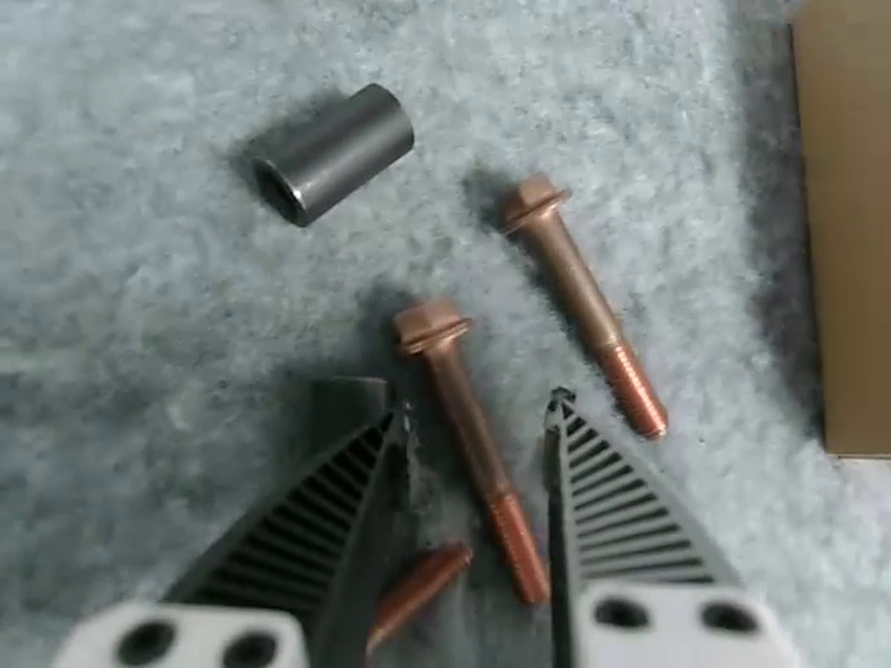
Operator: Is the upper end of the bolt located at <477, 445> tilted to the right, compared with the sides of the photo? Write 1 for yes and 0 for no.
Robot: 0
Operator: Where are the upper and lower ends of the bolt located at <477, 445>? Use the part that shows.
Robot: <419, 302> and <541, 603>
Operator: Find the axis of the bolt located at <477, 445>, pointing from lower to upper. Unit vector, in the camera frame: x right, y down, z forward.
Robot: [-0.38, -0.93, -0.03]
